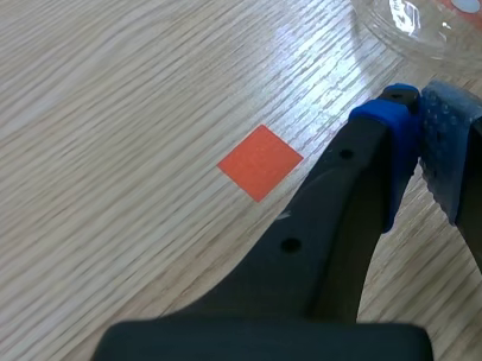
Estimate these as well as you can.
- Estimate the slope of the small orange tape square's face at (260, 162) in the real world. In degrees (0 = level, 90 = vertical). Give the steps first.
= Normal (right, down, forward): [-0.27, -0.31, -0.91]
Up: [-0.27, -0.31, -0.91]
Result: 0°
